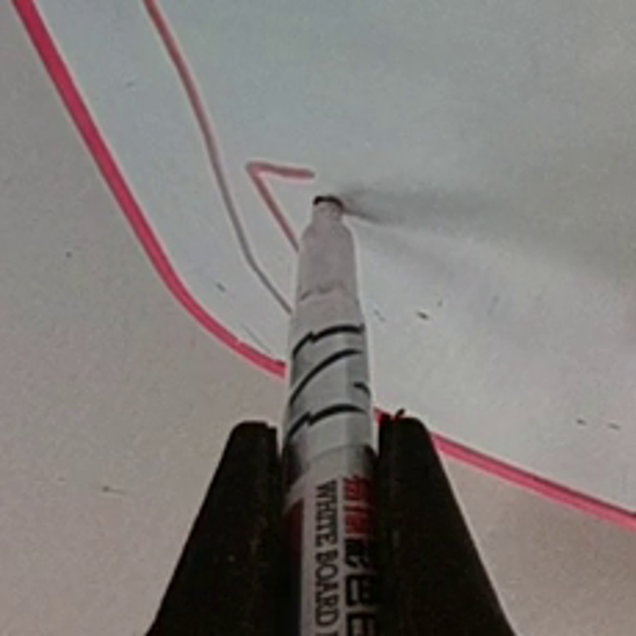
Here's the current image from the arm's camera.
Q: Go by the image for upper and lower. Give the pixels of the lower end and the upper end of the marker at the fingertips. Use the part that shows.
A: (x=334, y=635) and (x=324, y=200)
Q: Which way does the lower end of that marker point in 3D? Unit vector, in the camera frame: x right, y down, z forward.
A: (0.00, 0.55, -0.83)
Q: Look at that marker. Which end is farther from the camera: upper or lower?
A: the upper end
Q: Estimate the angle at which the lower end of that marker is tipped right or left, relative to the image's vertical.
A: right by 1 deg
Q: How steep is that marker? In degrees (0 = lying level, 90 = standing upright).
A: 41 deg
